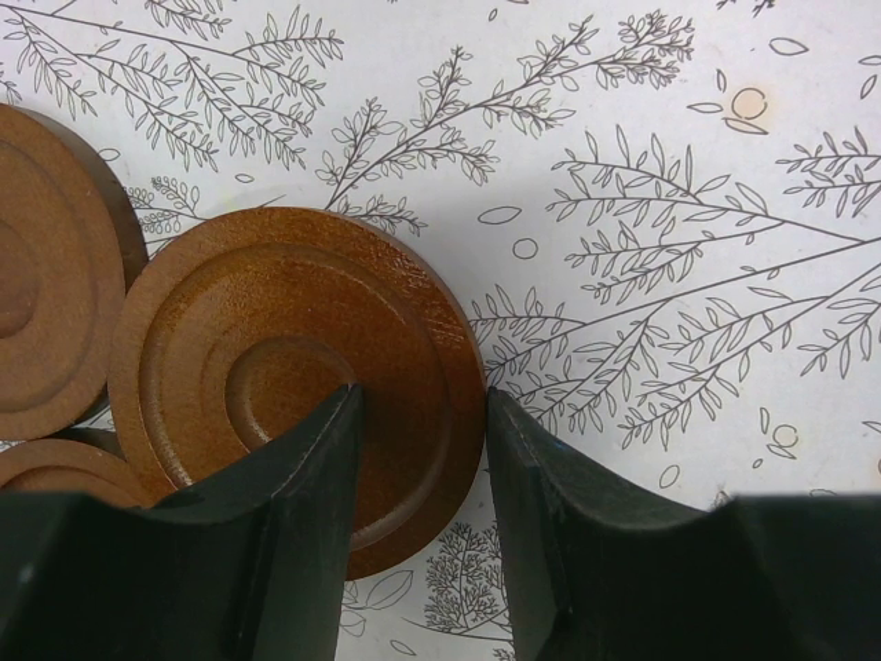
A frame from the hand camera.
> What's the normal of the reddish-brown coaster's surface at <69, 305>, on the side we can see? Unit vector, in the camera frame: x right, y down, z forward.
[-0.28, 0.11, -0.95]
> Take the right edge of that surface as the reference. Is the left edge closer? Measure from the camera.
no
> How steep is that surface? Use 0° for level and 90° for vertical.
5 degrees
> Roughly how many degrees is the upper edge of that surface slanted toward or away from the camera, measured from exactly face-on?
7 degrees toward
